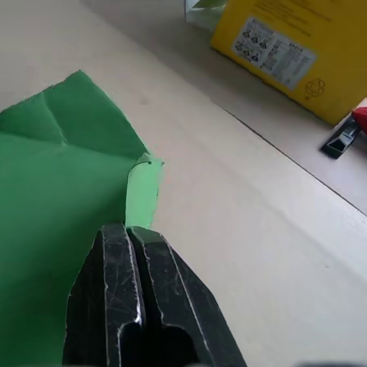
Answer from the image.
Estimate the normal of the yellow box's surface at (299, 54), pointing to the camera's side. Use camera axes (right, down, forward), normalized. (-0.52, 0.47, -0.72)
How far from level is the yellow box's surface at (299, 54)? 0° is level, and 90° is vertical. 89 degrees
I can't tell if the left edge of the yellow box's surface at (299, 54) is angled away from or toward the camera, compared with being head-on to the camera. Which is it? Away
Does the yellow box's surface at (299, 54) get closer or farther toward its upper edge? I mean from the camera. Closer
